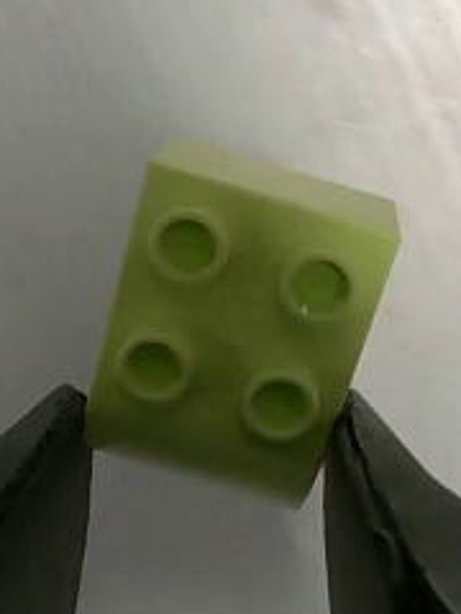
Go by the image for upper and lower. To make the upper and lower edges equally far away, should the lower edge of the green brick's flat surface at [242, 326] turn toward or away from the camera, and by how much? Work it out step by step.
Normal (right, down, forward): (-0.10, 0.30, -0.95)
Result: Turn it 19° toward the camera.
